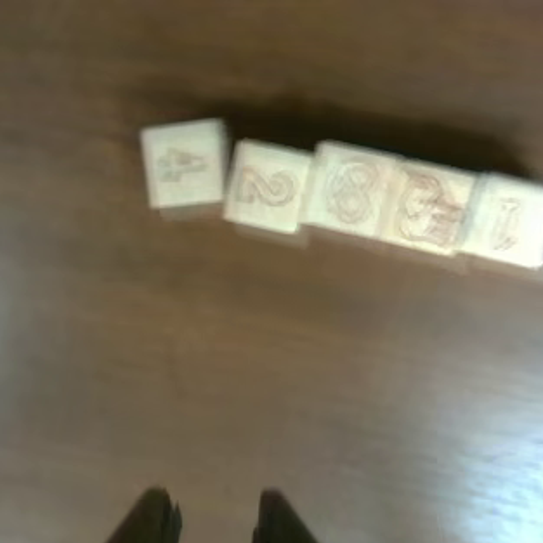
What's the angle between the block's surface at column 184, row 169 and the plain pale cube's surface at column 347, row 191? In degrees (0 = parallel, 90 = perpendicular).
2°
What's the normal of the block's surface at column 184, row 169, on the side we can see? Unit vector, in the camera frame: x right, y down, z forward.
x=-0.02, y=0.20, z=-0.98
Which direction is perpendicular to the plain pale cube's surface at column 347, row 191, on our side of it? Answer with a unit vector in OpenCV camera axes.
x=-0.05, y=0.20, z=-0.98
